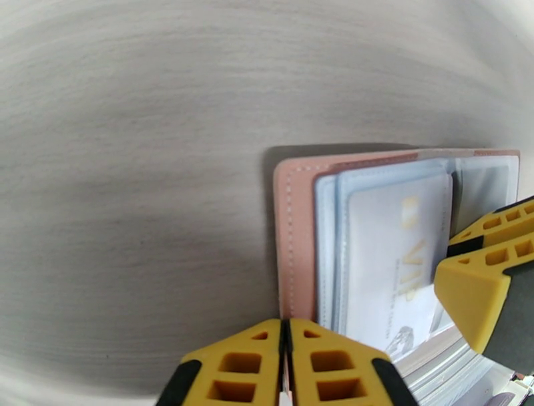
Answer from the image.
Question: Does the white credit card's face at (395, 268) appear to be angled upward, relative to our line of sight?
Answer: no

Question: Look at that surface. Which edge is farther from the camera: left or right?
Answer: the right edge

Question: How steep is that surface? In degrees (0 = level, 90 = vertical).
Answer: 2 degrees

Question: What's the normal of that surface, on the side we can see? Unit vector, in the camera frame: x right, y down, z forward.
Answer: [0.28, 0.16, -0.95]

